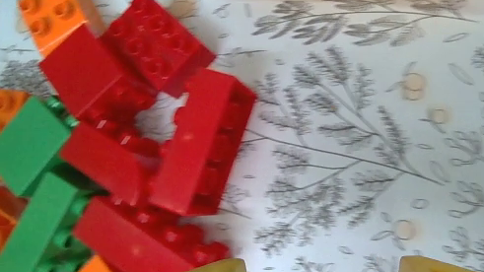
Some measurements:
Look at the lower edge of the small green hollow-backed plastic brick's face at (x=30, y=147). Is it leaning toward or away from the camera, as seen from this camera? toward the camera
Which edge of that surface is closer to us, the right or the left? the right edge
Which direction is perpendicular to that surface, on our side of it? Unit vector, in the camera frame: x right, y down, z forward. x=-0.37, y=-0.17, z=-0.91
